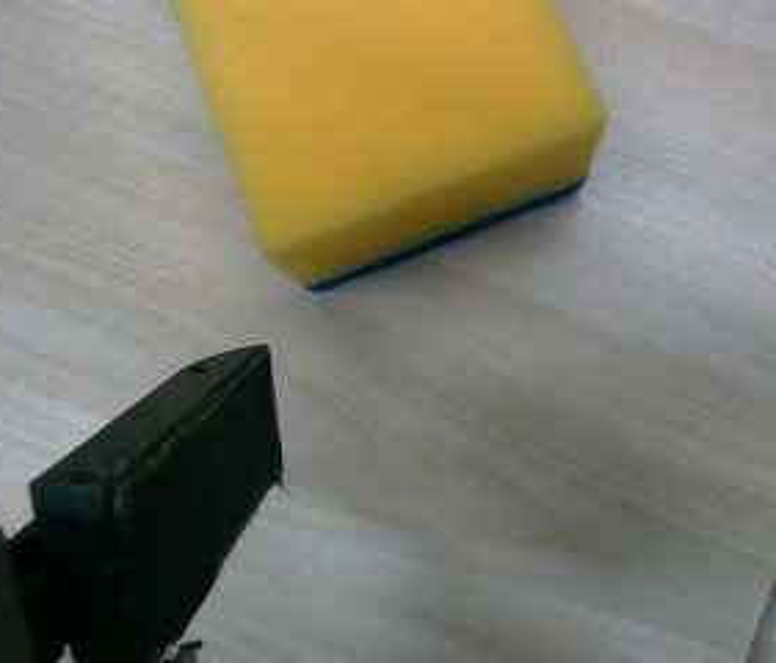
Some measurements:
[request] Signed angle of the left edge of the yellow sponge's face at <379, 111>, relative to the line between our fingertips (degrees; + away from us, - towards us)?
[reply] 0
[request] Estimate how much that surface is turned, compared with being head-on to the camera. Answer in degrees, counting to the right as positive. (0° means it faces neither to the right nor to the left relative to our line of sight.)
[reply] -11
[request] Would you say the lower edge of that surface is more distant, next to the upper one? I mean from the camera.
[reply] No
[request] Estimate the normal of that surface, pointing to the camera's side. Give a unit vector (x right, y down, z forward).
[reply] x=-0.16, y=-0.15, z=-0.97
